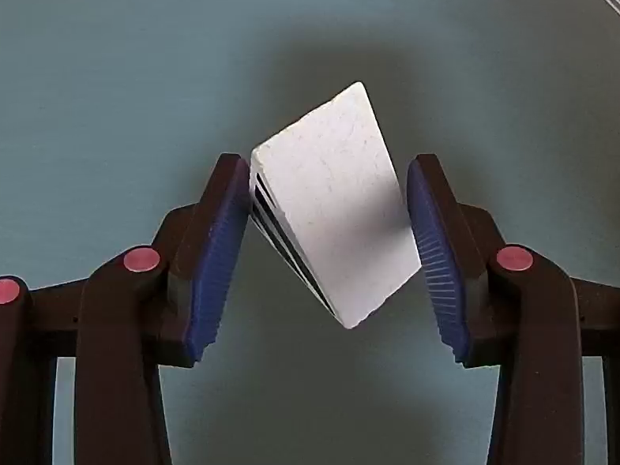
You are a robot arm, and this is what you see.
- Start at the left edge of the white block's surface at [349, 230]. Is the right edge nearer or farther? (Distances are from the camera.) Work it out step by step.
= Normal (right, down, forward): [0.51, 0.41, -0.76]
Result: farther
